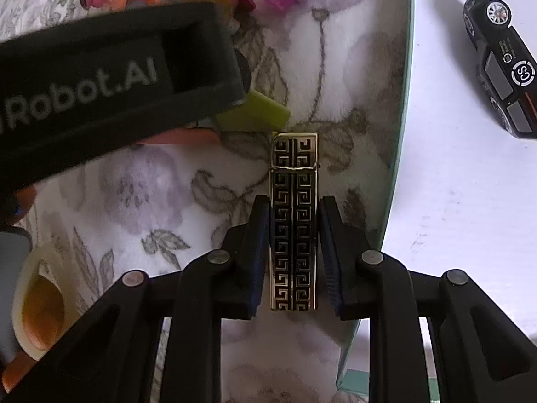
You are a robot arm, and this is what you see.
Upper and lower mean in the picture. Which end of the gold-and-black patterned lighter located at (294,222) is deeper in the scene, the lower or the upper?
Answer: lower
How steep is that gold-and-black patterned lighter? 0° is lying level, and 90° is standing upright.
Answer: 1 deg
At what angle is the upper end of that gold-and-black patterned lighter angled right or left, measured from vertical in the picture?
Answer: 0 deg
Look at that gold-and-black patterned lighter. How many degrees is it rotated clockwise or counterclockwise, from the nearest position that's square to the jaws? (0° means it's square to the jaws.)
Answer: 0 deg
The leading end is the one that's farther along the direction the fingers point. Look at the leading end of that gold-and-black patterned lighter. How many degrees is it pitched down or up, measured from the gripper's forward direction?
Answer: up by 67 deg
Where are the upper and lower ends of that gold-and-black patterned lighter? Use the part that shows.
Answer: (294,132) and (293,311)
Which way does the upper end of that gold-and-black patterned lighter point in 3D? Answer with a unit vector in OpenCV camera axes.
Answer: x=0.01, y=-0.99, z=-0.11
